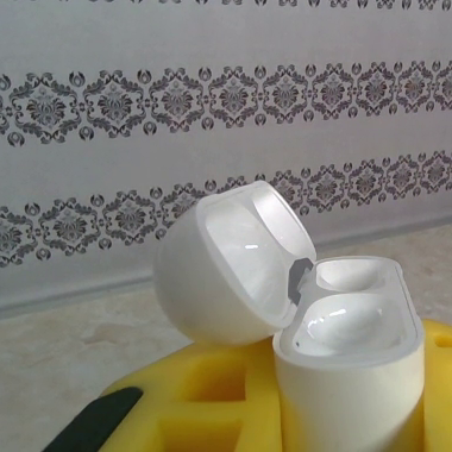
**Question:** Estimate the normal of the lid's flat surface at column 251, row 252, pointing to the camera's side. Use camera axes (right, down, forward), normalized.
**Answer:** [0.76, -0.48, -0.44]

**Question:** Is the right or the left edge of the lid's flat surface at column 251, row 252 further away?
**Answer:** right

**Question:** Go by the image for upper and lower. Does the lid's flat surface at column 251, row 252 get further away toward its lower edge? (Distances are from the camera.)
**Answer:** no

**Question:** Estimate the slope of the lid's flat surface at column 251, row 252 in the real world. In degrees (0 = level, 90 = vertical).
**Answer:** 53°

